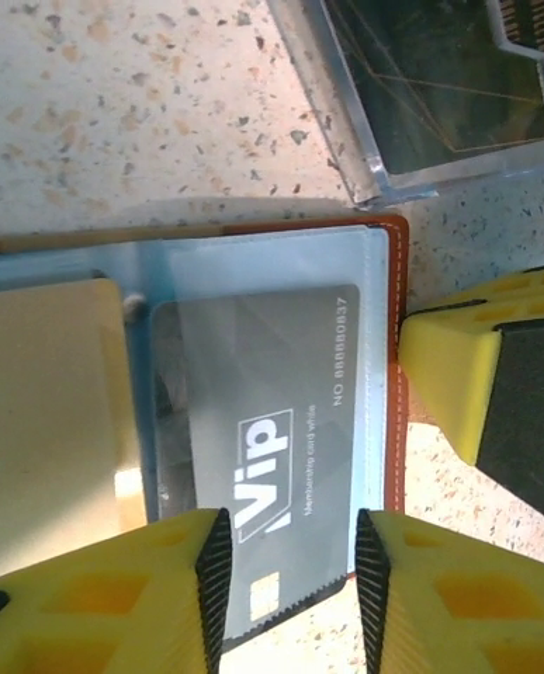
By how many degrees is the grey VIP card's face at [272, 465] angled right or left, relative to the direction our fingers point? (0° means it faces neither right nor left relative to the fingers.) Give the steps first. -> Normal (right, down, forward): x=0.58, y=0.16, z=-0.80
Fingers: x=0.04, y=-0.46, z=0.89
Result: Right by 39°.
